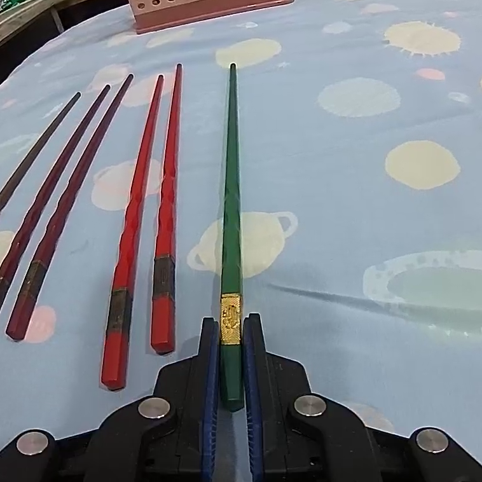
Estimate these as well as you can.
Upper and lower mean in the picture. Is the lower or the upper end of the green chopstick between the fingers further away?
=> upper
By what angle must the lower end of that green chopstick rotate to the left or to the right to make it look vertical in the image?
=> 0°
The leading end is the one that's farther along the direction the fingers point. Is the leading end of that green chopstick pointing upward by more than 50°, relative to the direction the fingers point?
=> no
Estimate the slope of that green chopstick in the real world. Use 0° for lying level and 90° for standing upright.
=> 2°
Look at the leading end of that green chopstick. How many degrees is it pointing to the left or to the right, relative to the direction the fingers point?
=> 0°
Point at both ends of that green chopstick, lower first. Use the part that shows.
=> (230, 411) and (233, 63)
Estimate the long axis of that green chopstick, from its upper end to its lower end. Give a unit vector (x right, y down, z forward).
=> x=0.01, y=0.73, z=-0.68
